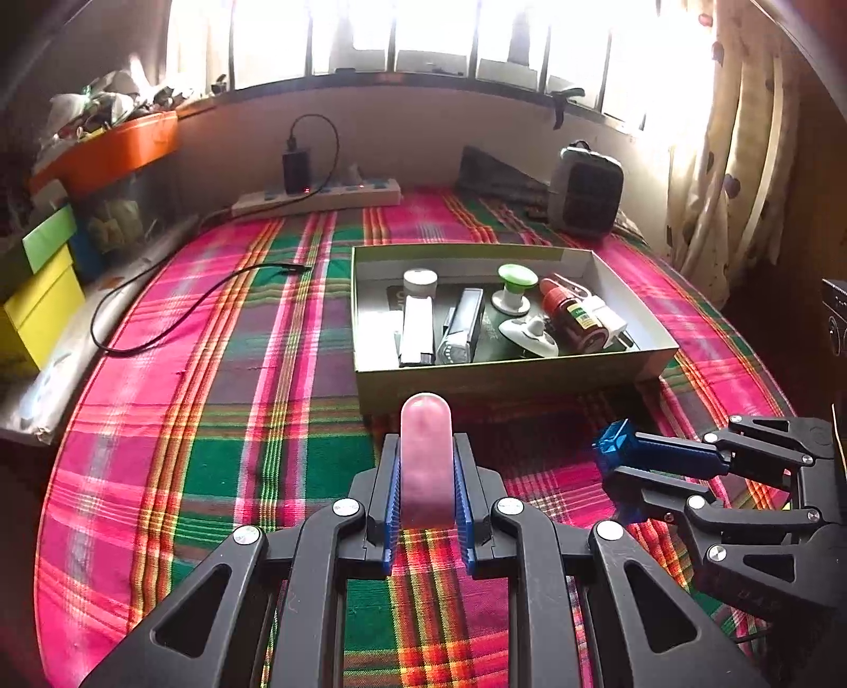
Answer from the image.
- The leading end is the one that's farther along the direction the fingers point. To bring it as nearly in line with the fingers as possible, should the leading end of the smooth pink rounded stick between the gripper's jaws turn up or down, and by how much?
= turn it down by 44 deg
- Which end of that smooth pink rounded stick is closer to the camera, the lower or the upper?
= lower
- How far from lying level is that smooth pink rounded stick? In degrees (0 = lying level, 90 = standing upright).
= 15 deg
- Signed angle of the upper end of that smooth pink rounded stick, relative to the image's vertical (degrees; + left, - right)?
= -1
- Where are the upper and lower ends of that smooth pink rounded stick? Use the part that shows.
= (428, 392) and (425, 528)
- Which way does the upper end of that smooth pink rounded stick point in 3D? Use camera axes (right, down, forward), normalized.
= (0.02, -0.84, 0.55)
